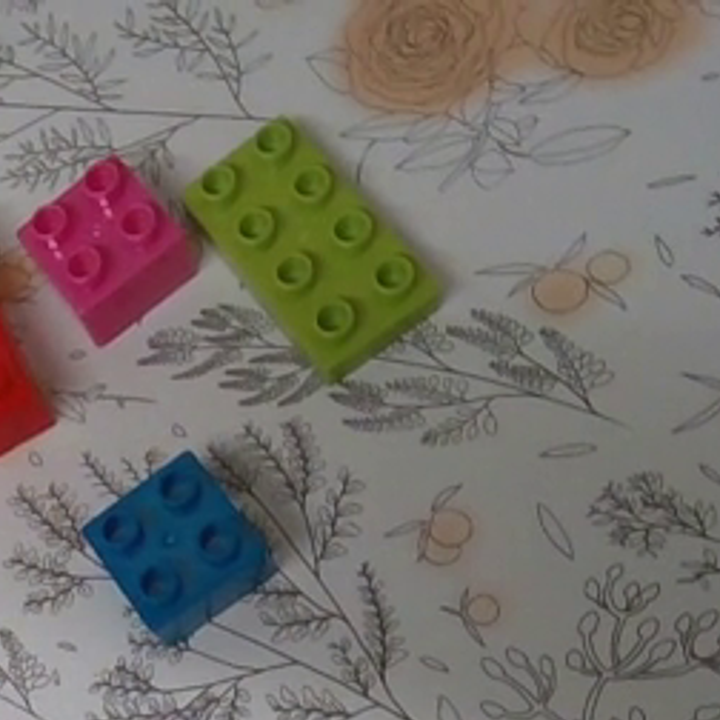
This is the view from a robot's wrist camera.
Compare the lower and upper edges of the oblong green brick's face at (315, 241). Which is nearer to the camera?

the lower edge

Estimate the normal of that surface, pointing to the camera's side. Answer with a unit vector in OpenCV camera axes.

x=-0.08, y=-0.42, z=-0.90

